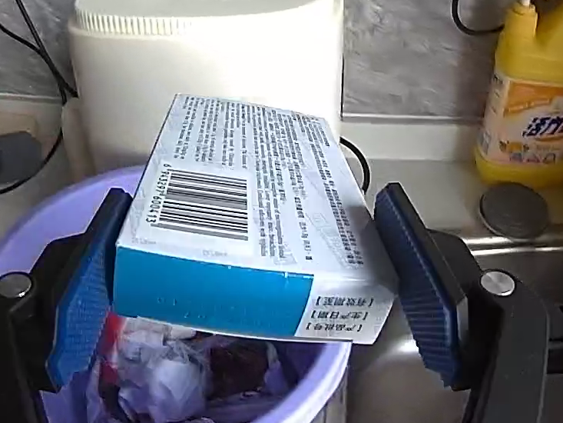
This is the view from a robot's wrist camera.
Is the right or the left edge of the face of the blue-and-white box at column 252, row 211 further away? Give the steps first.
Normal (right, down, forward): [0.19, -0.83, -0.53]
Result: Right.
